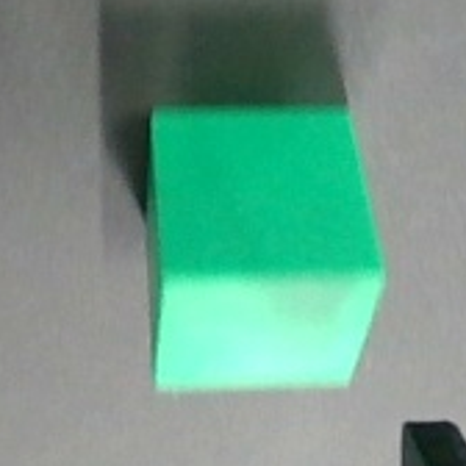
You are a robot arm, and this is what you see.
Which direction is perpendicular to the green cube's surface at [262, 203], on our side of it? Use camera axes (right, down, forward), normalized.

[0.06, -0.55, -0.83]

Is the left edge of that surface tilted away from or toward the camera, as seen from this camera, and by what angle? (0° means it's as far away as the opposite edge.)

Toward the camera by 6°.

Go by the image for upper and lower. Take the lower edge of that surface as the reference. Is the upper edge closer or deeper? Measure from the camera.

Deeper.

